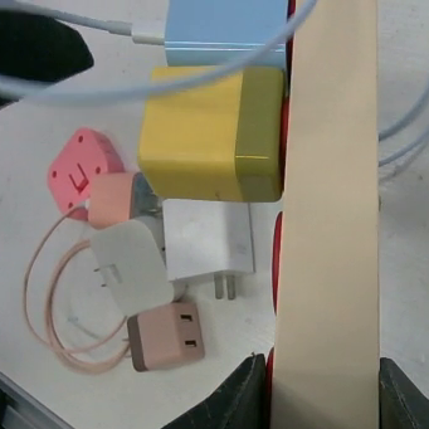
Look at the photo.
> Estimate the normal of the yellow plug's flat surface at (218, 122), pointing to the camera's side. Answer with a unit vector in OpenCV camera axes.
[-0.22, -0.42, -0.88]
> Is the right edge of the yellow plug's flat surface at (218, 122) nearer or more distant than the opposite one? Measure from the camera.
nearer
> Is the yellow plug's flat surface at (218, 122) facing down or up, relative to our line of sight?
up
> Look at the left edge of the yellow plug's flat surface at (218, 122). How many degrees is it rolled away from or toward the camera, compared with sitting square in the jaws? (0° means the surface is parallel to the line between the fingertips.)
away by 1 deg
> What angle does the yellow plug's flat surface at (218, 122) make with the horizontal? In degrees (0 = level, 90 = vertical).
28 deg
